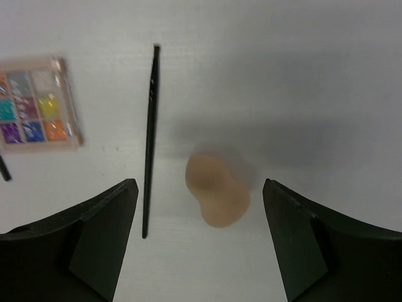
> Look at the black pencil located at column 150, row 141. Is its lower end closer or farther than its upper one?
farther
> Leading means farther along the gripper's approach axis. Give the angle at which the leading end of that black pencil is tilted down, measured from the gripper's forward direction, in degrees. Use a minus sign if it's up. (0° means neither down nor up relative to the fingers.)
-60
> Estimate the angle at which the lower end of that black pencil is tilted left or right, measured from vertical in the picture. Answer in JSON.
{"direction": "left", "degrees": 4}
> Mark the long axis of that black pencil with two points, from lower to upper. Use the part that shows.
column 144, row 238 and column 157, row 44
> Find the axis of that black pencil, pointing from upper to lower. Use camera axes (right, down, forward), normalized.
x=-0.13, y=0.94, z=0.32
